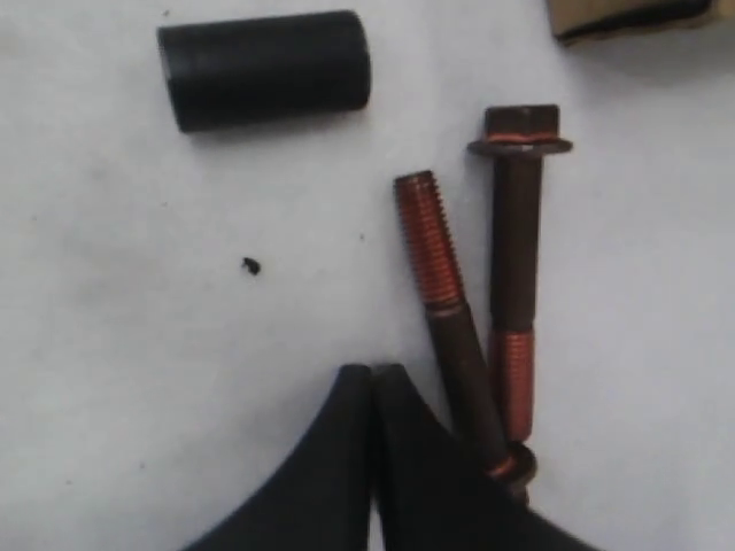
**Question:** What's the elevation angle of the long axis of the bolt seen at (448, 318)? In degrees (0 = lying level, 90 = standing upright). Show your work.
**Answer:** Ends: upper (411, 174); lower (490, 476)
Axis, lower to upper (right, down, forward): [-0.27, -0.93, -0.25]
Up: [0.27, 0.18, -0.95]
Result: 0 degrees.

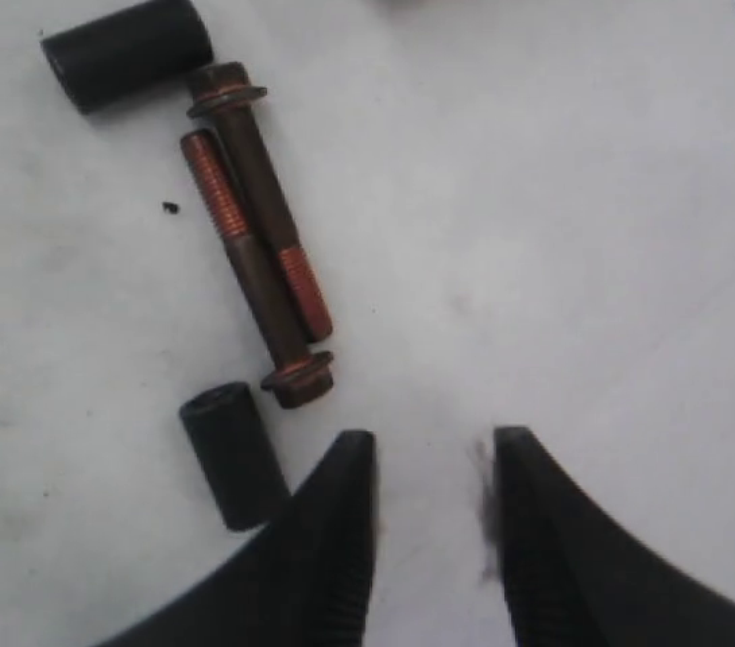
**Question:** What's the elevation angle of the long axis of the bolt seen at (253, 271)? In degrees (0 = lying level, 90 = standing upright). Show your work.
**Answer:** Ends: upper (190, 133); lower (311, 401)
Axis, lower to upper (right, down, forward): [-0.39, -0.91, -0.14]
Up: [0.34, 0.09, -0.94]
Result: 4 degrees.

